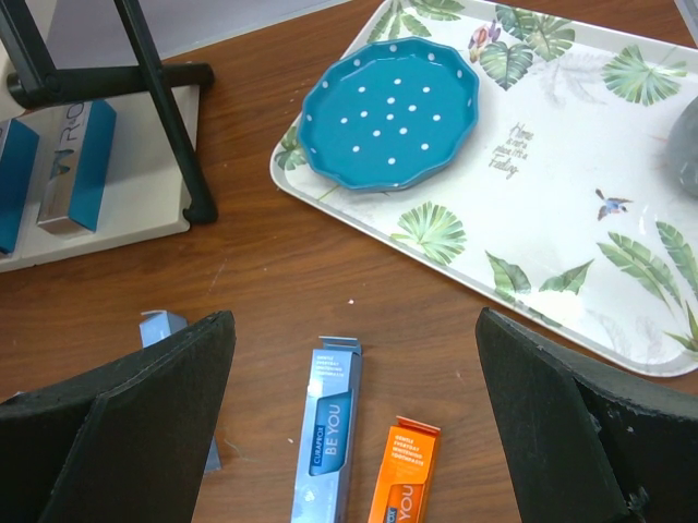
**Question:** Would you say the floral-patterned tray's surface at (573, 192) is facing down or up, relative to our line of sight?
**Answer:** up

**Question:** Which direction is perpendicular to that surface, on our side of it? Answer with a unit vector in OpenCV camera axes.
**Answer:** (-0.26, -0.35, -0.90)

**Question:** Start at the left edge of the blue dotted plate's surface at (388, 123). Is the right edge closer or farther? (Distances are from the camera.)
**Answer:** closer

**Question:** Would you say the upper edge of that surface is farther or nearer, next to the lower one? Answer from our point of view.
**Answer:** farther

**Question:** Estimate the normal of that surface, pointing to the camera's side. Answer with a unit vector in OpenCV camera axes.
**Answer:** (-0.29, -0.35, -0.89)

